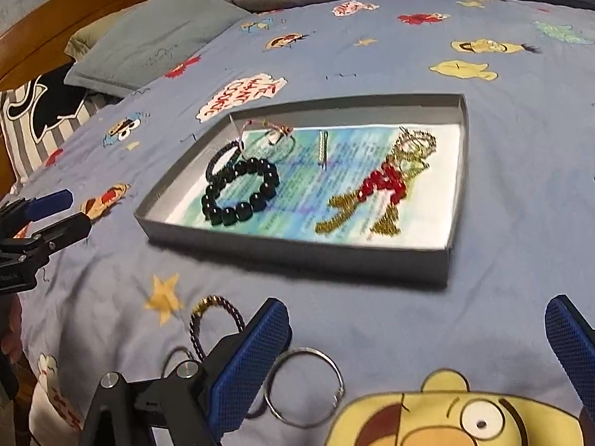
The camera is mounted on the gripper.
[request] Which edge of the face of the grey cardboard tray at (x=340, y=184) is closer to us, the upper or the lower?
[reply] Lower.
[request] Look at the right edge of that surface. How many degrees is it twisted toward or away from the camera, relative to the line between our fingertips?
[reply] 6 deg toward.
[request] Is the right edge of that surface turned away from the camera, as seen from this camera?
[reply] No.
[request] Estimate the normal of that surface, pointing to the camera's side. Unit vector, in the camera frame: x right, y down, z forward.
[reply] x=-0.35, y=-0.67, z=-0.66
